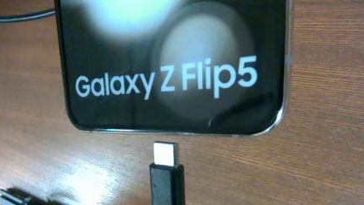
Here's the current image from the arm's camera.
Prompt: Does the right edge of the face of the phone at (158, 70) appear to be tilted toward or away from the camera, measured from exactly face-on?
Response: Toward the camera.

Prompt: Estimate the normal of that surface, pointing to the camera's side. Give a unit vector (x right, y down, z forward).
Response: (-0.43, 0.03, -0.90)

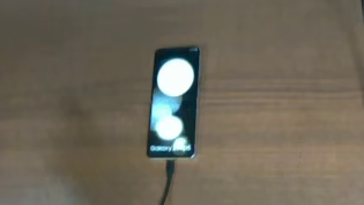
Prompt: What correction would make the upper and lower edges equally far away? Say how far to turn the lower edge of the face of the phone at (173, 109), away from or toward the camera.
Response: Turn it away from the camera by 16°.

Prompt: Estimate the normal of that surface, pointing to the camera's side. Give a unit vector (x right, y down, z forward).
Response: (-0.38, -0.27, -0.88)

